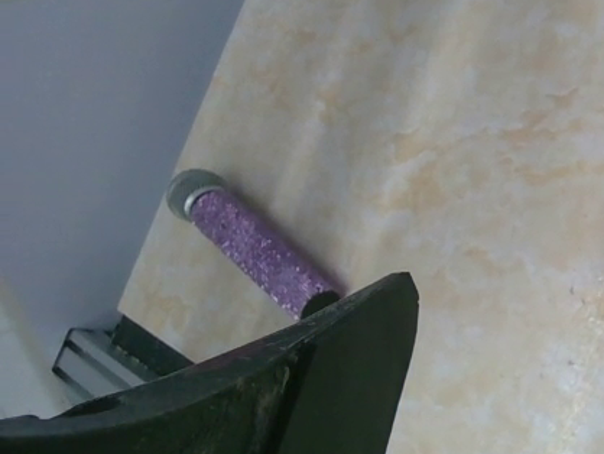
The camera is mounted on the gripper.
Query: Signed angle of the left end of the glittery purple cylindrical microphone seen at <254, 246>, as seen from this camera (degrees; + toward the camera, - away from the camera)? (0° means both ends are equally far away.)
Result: -50
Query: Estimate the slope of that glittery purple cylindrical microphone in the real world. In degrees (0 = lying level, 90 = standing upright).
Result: 3°
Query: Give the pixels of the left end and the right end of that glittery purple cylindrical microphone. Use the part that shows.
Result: <178, 174> and <324, 312>
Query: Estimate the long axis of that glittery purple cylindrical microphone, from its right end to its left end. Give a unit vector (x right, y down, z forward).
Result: x=-0.49, y=-0.46, z=0.74
